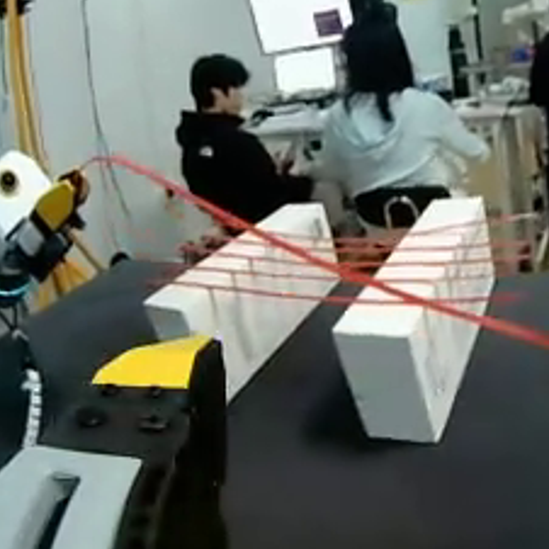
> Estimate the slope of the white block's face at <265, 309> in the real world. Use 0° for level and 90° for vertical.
90 degrees
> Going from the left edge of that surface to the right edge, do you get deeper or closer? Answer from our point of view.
Deeper
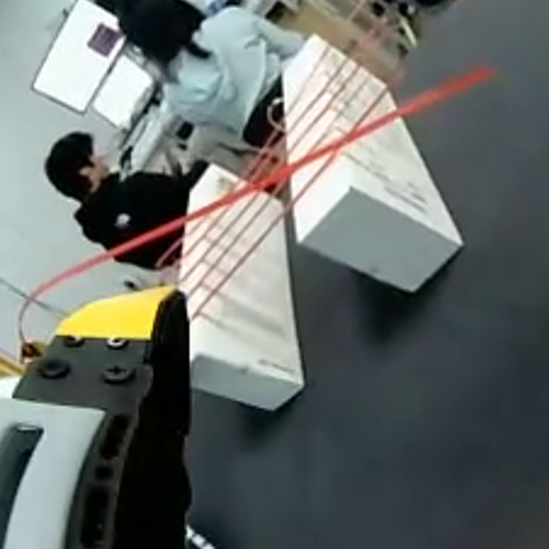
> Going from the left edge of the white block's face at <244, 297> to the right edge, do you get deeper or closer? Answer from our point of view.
Deeper
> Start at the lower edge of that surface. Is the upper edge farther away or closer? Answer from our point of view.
Farther away
